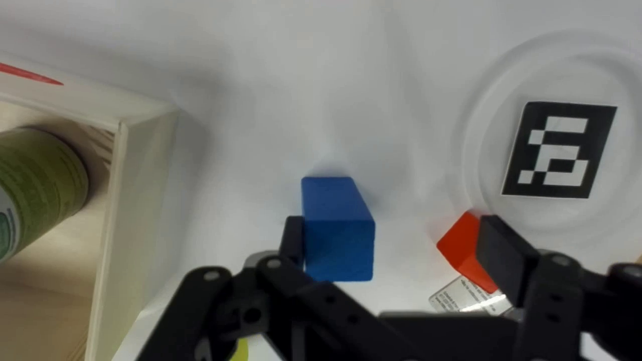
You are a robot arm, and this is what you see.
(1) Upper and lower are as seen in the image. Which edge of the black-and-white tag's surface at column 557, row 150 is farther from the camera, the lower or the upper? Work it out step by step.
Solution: Normal (right, down, forward): x=0.06, y=0.30, z=-0.95
Result: The lower edge
